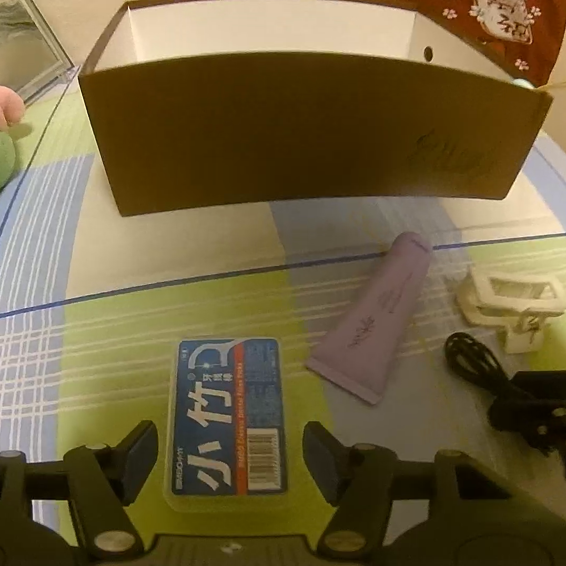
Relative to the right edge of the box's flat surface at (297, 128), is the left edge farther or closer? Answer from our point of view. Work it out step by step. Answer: Normal (right, down, forward): x=0.17, y=0.81, z=-0.56
Result: Closer
